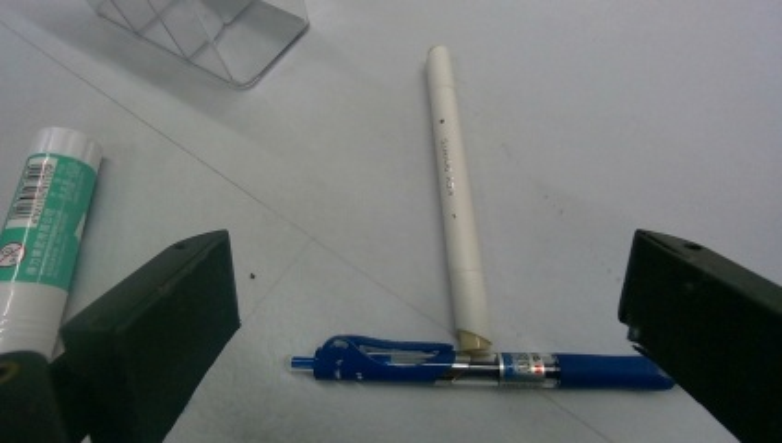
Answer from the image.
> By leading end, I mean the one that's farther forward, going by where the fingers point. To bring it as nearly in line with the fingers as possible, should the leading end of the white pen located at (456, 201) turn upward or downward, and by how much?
turn it 49 degrees downward
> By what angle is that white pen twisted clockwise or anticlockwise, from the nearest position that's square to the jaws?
4 degrees anticlockwise
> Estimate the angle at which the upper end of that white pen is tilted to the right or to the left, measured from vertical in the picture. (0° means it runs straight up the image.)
8 degrees to the left
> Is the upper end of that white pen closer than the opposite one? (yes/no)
no
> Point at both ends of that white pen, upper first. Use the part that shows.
(436, 46) and (476, 352)
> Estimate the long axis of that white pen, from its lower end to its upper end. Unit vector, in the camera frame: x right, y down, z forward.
(-0.05, -0.91, 0.41)
